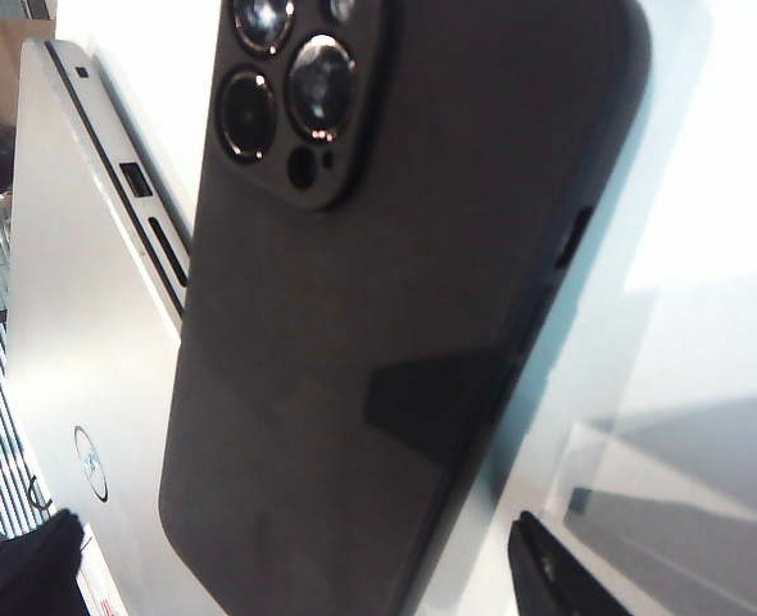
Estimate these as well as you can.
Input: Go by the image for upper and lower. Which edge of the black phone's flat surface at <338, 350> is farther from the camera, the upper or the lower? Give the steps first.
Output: Normal (right, down, forward): [-0.61, 0.21, -0.77]
Result: lower
